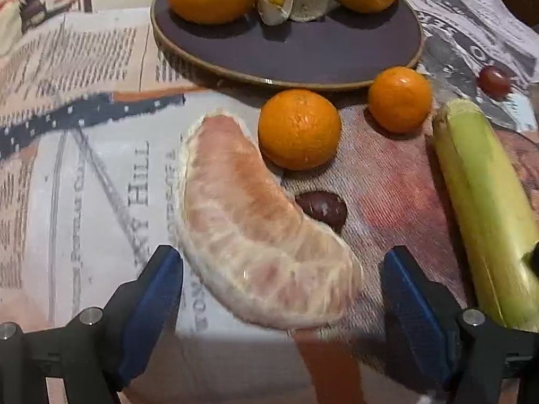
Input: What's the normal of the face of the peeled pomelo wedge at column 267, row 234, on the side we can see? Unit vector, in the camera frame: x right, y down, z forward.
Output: x=0.25, y=-0.56, z=-0.79
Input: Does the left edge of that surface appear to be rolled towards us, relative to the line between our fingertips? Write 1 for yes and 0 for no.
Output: 1
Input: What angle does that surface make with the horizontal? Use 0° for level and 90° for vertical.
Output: 14°.
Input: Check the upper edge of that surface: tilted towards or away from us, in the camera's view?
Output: Away.
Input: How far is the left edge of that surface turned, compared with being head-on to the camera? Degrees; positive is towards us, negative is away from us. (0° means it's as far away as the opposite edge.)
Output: 16
